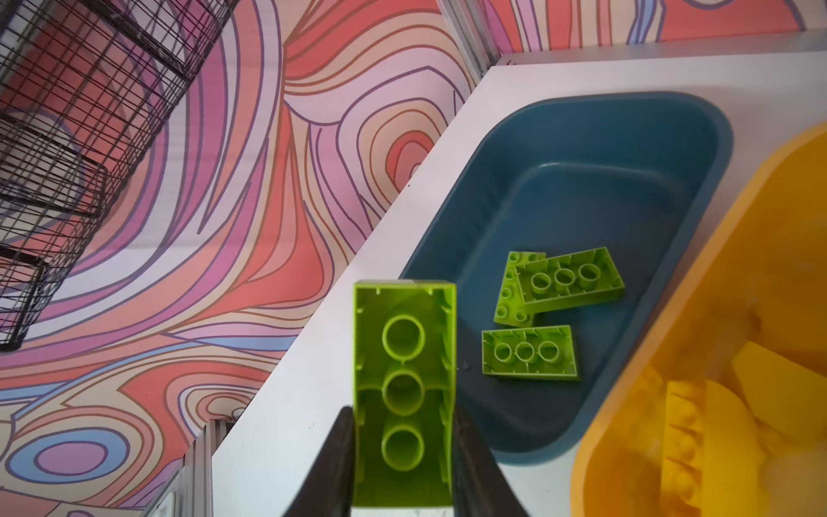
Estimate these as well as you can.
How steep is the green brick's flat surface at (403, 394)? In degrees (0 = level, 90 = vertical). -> 52 degrees
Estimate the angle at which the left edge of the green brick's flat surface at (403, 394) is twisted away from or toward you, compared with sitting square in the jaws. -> 1 degree toward me
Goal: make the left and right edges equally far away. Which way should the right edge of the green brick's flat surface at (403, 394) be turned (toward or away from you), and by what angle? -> turn it 3 degrees toward me
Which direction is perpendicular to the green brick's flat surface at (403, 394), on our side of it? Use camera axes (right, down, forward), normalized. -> [0.08, 0.01, -1.00]
